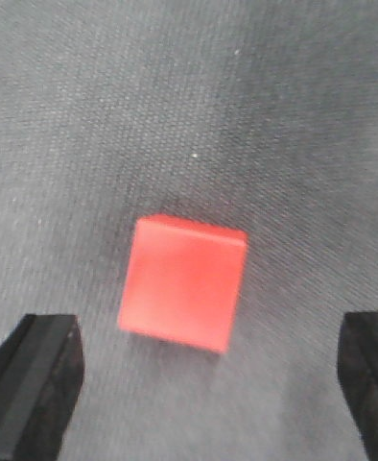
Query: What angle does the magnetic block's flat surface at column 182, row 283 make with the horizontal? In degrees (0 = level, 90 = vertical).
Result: 1°
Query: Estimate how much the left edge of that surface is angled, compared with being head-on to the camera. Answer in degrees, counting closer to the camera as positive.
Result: -6
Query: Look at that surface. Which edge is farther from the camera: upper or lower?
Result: lower
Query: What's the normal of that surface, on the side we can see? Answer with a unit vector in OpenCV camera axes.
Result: [-0.08, 0.07, -0.99]
